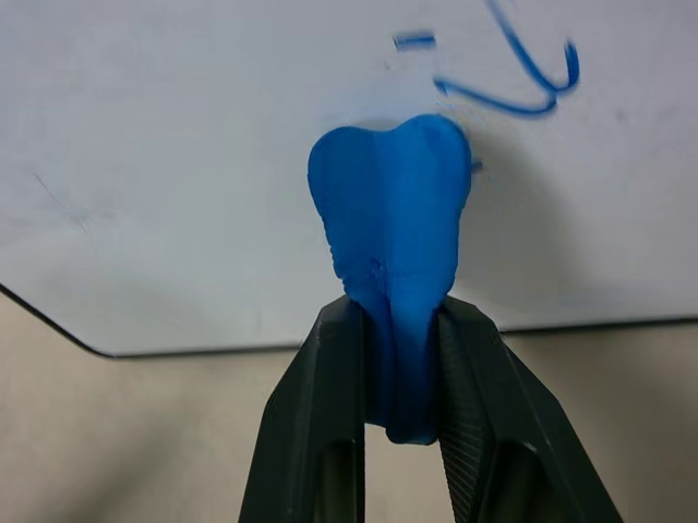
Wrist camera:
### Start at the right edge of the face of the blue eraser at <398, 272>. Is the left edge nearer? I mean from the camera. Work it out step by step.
Normal (right, down, forward): x=-0.26, y=-0.14, z=-0.96
Result: No.

